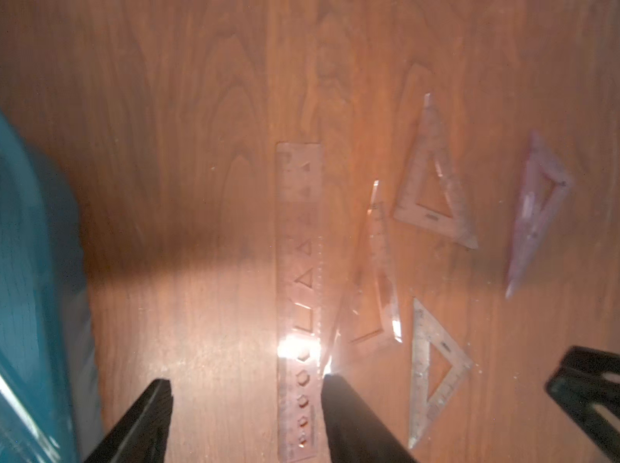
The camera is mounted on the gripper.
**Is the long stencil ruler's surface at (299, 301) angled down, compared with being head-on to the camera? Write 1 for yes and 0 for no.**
1

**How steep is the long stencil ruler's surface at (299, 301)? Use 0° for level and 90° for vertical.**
0°

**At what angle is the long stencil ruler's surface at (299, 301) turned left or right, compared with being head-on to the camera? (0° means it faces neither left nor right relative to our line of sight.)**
right by 24°

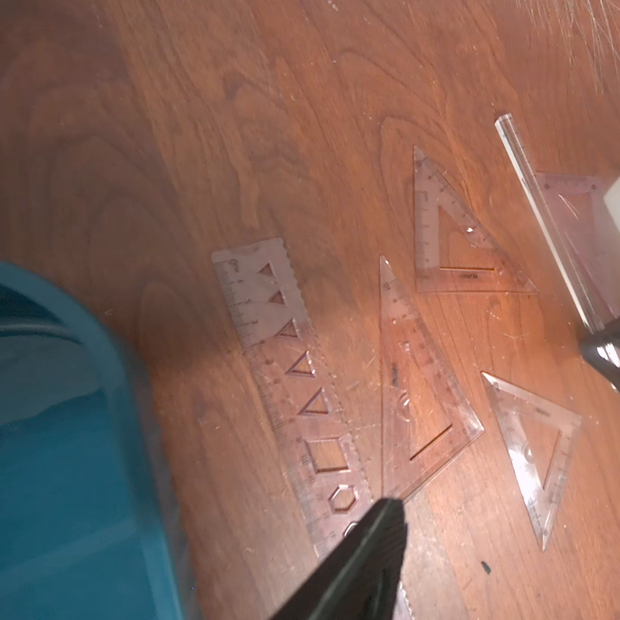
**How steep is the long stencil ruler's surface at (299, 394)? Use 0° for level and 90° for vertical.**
0°

